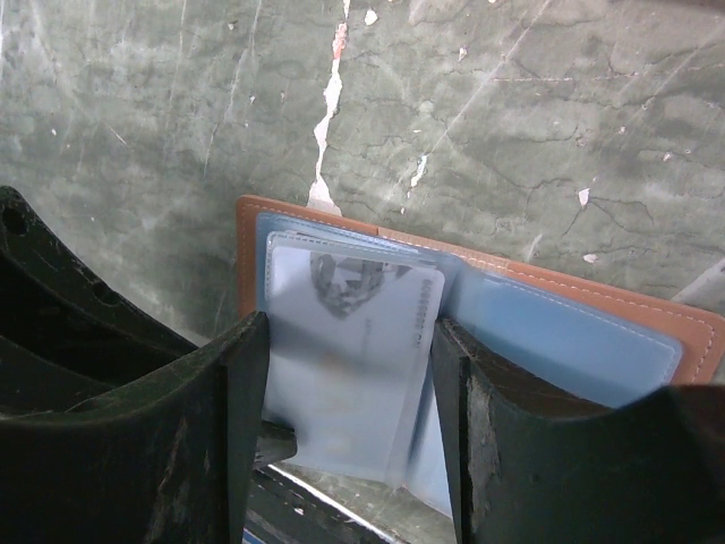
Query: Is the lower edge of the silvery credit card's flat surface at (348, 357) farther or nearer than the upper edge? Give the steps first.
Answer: Normal (right, down, forward): x=-0.14, y=0.39, z=-0.91
Result: farther
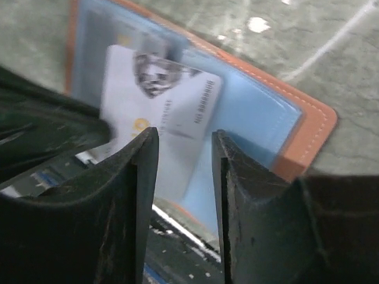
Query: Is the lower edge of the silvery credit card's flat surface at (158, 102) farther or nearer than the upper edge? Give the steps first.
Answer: Normal (right, down, forward): x=-0.24, y=0.55, z=-0.80
Result: farther
